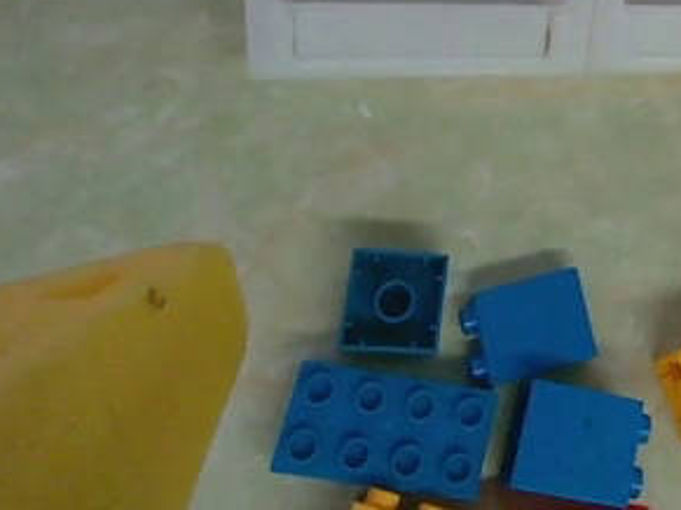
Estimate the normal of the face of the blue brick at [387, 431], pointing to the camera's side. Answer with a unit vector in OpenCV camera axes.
x=-0.04, y=-0.20, z=-0.98

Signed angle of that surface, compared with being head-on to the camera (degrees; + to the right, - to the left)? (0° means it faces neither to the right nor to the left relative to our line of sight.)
0

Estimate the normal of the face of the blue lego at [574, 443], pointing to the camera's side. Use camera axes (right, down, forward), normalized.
x=-0.03, y=-0.18, z=-0.98

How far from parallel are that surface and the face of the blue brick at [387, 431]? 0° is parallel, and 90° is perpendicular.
2 deg

